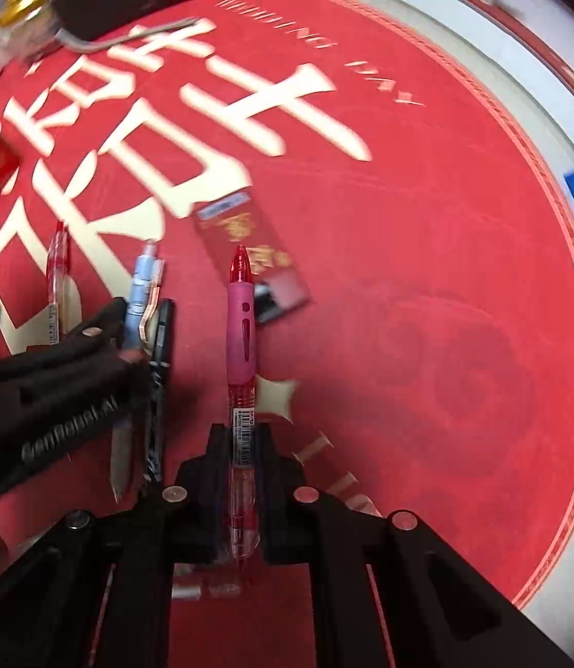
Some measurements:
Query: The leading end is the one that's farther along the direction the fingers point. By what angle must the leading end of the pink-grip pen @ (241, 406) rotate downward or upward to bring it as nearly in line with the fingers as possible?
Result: turn it down by 69 deg
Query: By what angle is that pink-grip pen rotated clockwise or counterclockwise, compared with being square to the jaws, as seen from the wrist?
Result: CCW by 1 deg
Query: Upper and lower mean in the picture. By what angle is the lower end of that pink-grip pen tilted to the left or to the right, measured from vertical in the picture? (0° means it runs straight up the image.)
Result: right by 1 deg
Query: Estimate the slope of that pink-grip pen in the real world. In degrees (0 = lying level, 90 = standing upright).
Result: 2 deg
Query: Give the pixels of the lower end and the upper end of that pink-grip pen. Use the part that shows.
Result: (244, 565) and (238, 245)
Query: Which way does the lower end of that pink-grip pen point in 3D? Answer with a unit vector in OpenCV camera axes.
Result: x=0.04, y=0.99, z=-0.16
